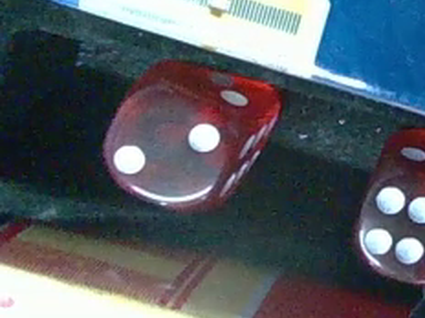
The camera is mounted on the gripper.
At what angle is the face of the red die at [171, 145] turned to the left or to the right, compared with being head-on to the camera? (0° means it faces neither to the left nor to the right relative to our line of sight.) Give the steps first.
Normal (right, down, forward): (-0.40, 0.32, -0.86)
Result: left by 28 degrees
